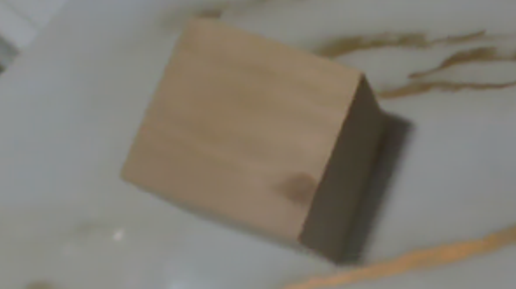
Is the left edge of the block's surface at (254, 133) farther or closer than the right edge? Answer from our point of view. Farther
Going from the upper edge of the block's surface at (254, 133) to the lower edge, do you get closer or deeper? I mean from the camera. Closer
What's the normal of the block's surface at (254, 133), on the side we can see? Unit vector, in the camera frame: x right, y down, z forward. [-0.29, -0.28, -0.92]
